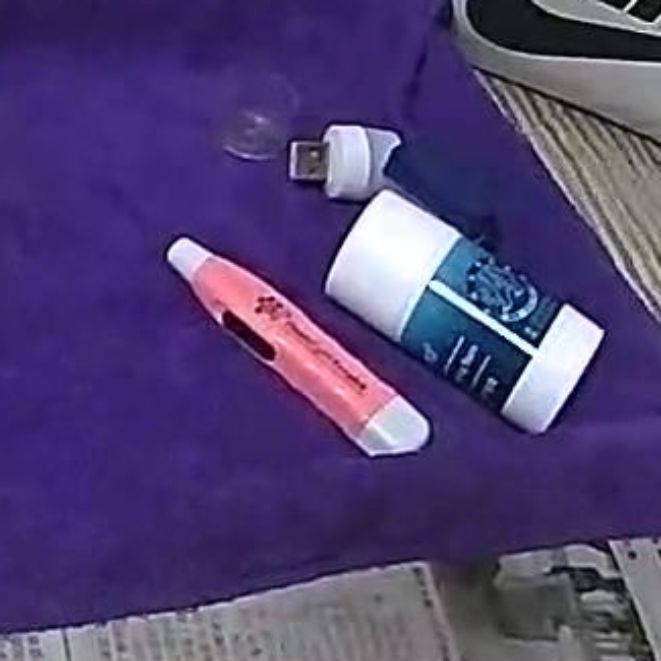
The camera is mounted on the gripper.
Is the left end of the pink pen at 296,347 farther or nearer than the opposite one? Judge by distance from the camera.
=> farther
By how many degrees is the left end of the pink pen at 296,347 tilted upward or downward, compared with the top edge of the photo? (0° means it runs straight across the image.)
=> up by 40°
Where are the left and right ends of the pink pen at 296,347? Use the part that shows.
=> 171,245 and 419,452
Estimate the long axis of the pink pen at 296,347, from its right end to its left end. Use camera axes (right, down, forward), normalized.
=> (-0.76, -0.60, 0.25)
